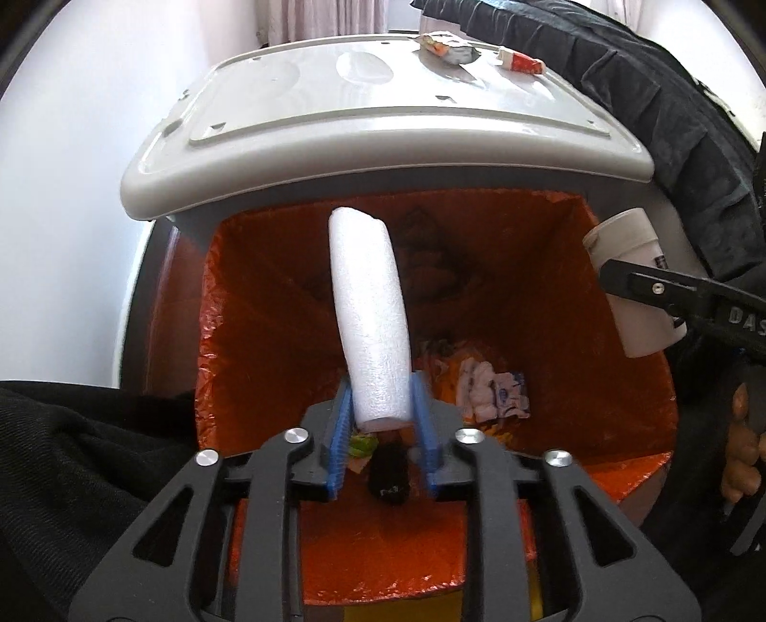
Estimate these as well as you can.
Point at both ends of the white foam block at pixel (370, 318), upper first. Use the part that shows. (356, 205) and (386, 430)
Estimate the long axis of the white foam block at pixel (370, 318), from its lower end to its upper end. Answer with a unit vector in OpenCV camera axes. (-0.14, -0.88, 0.45)
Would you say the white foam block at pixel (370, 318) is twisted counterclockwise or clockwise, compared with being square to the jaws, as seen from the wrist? Counterclockwise.
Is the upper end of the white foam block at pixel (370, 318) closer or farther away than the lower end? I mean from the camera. Farther away.
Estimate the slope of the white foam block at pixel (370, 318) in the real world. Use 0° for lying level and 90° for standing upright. 1°.
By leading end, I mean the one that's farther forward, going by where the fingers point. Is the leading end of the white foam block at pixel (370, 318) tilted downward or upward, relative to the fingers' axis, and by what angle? 48° upward.
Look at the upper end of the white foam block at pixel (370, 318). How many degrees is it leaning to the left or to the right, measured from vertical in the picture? 8° to the left.
